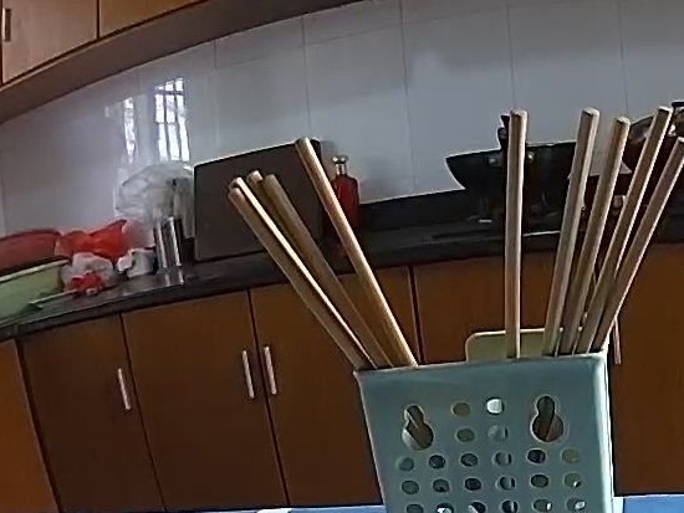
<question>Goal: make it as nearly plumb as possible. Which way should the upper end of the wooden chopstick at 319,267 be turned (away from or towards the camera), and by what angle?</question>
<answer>turn it away from the camera by 11°</answer>
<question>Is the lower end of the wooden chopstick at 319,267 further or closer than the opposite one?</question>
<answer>further</answer>
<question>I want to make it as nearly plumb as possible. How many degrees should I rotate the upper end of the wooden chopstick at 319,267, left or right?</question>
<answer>turn it right by 25°</answer>
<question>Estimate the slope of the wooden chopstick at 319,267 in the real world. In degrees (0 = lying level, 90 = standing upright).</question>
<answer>63°</answer>
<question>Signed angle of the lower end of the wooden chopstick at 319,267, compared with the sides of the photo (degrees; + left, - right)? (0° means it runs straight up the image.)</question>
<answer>-33</answer>
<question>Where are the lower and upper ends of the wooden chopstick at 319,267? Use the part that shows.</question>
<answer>384,366 and 257,168</answer>
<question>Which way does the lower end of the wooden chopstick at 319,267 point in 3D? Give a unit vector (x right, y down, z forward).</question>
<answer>(0.52, 0.82, 0.24)</answer>
